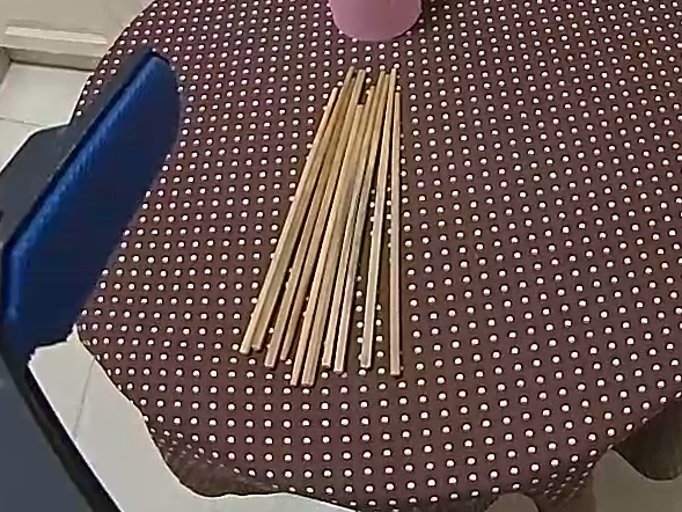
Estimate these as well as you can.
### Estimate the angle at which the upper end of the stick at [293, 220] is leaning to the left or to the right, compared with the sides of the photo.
19° right

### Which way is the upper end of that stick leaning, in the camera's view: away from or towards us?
away

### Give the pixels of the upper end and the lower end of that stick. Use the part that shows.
[340, 83] and [248, 355]

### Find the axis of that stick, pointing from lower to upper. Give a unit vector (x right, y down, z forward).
[0.26, -0.90, 0.35]

